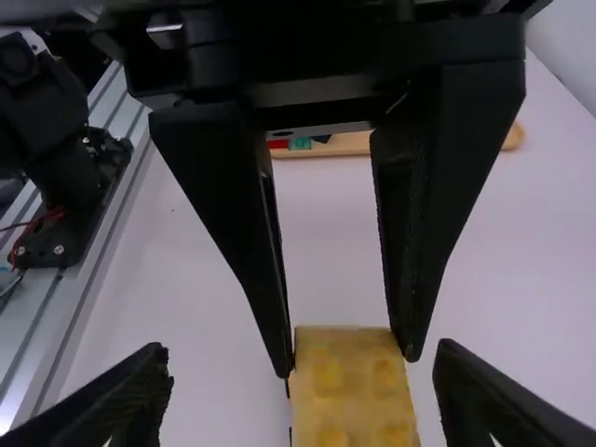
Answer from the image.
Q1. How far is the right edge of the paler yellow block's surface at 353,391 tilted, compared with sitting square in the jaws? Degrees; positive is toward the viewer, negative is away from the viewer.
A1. 1

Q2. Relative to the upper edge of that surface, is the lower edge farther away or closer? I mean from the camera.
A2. Closer.

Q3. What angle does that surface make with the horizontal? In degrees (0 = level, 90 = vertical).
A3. 4°.

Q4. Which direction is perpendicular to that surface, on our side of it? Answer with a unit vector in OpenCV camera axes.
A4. x=-0.03, y=-0.71, z=-0.70

